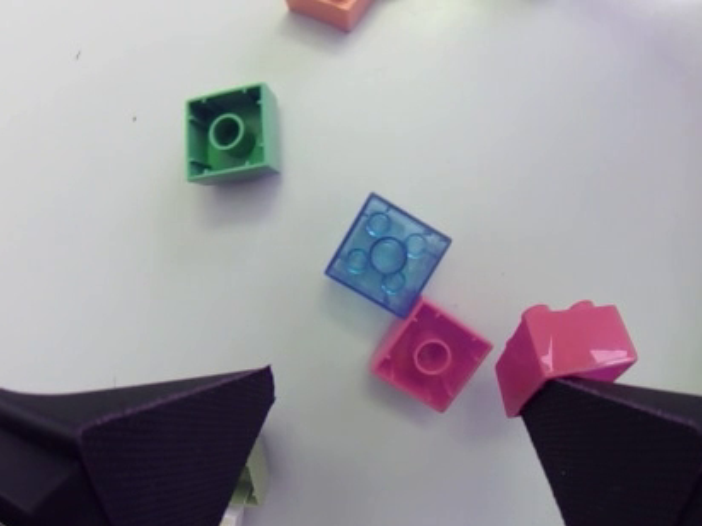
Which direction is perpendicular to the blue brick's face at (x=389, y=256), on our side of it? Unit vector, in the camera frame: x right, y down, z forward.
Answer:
(-0.03, 0.04, -1.00)
